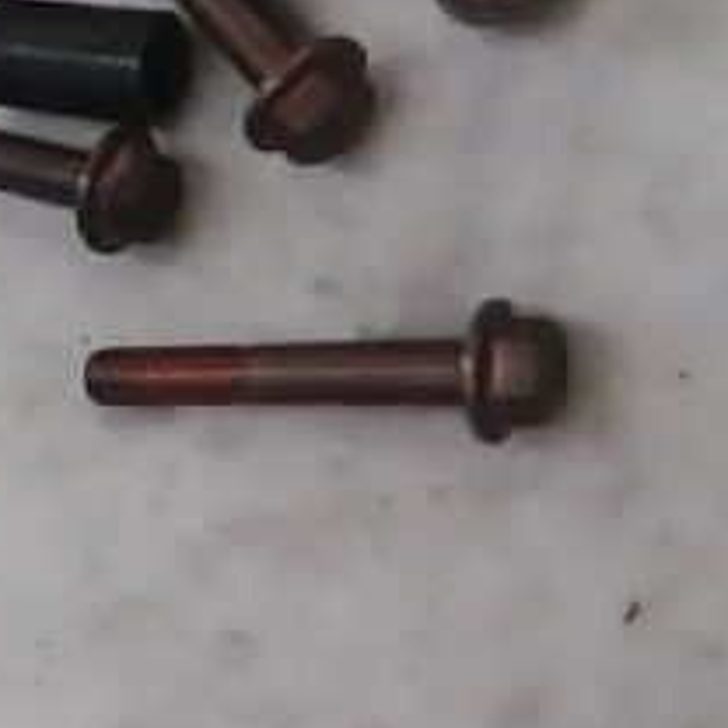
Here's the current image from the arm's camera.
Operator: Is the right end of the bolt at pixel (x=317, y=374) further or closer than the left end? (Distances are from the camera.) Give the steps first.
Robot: Ends: right (x=569, y=369); left (x=85, y=378)
Axis, left to right (right, down, forward): x=0.92, y=0.00, z=-0.40
Result: closer
